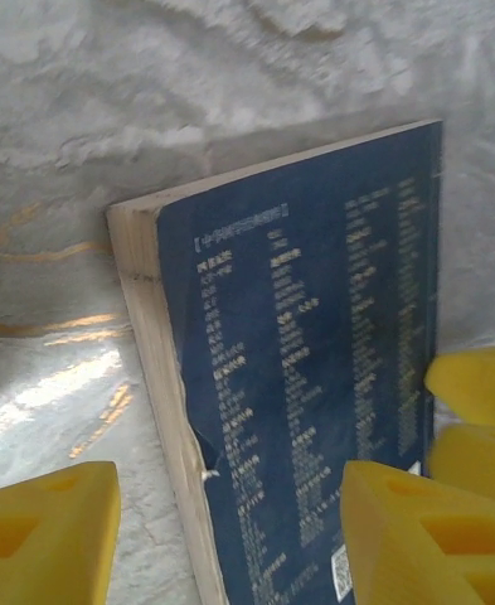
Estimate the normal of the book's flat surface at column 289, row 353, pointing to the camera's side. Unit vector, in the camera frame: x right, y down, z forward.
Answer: x=0.68, y=0.22, z=-0.70
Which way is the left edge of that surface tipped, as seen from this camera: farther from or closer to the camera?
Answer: closer to the camera
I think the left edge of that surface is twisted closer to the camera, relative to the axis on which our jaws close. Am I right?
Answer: yes
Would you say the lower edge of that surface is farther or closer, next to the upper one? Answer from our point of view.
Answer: farther
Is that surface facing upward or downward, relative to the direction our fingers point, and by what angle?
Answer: 8° upward
